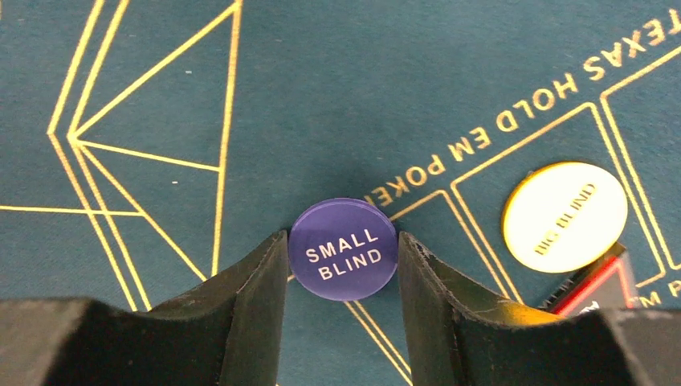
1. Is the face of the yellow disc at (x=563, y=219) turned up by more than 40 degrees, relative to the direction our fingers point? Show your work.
Normal (right, down, forward): (-0.07, 0.31, -0.95)
Fingers: (0.01, -0.72, 0.70)
Result: no
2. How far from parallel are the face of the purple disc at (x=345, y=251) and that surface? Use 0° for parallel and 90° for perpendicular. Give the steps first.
Normal (right, down, forward): (-0.01, 0.27, -0.96)
Other normal: (-0.07, 0.31, -0.95)
Result: 4 degrees
